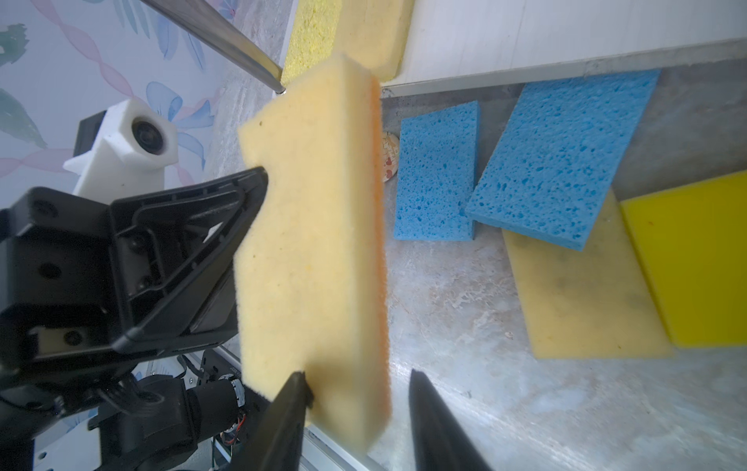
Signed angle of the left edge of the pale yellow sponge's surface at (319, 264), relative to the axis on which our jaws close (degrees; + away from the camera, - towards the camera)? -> 40
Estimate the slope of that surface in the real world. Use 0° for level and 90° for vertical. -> 10 deg
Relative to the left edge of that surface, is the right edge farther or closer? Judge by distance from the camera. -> closer
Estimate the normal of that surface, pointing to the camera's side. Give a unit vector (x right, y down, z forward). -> [-0.58, 0.02, -0.81]
